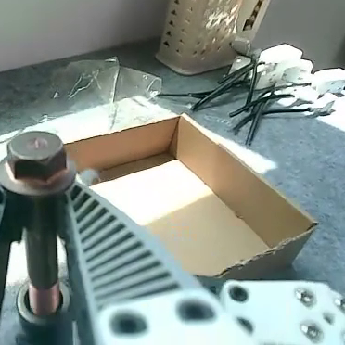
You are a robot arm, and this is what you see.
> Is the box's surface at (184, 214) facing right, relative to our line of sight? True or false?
True.
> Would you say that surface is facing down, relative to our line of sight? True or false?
False.
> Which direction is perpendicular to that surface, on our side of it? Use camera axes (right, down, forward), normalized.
[0.27, -0.73, -0.63]
